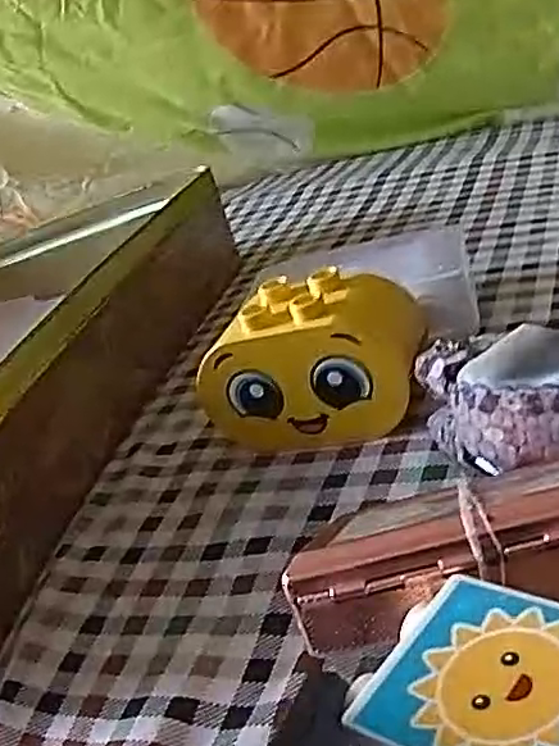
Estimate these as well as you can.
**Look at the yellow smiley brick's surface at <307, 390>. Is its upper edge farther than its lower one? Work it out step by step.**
Normal (right, down, forward): (-0.32, 0.50, -0.80)
Result: no

